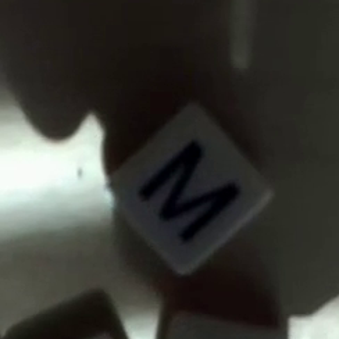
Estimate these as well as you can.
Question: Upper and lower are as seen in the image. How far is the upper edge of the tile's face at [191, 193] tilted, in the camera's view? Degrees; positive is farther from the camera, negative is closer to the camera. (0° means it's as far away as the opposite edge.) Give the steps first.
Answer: Normal (right, down, forward): [0.08, 0.11, -0.99]
Result: -8

